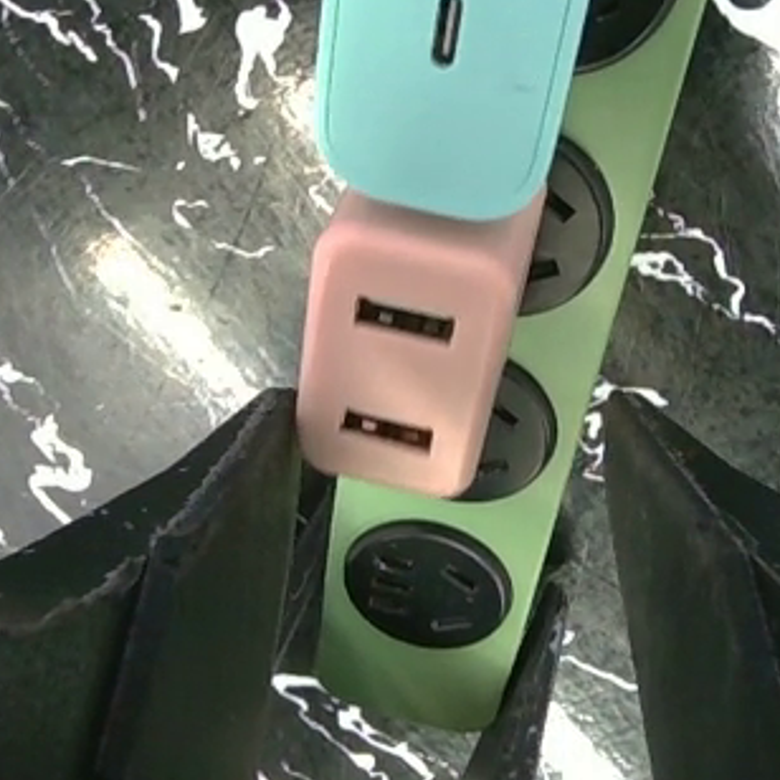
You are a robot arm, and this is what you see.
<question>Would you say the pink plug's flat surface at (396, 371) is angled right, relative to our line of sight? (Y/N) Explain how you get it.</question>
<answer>Normal (right, down, forward): (-0.25, 0.52, -0.81)
Result: N</answer>
